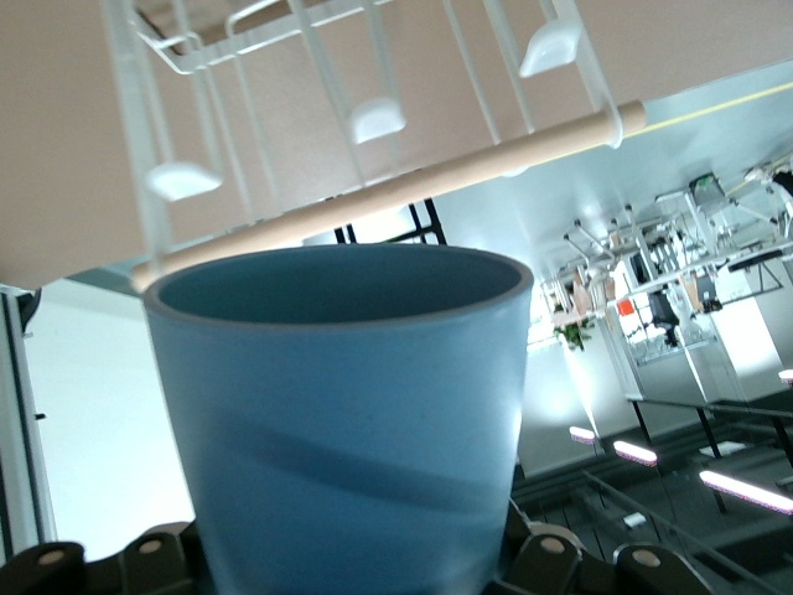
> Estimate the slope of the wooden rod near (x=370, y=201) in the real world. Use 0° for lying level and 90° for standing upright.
1 deg.
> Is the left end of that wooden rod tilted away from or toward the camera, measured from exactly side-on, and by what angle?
Away from the camera by 2 deg.
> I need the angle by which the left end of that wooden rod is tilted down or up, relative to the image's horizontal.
Down by 18 deg.
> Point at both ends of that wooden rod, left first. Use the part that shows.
(x=130, y=278) and (x=612, y=125)
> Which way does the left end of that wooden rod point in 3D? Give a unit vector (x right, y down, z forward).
(-0.95, 0.30, 0.04)
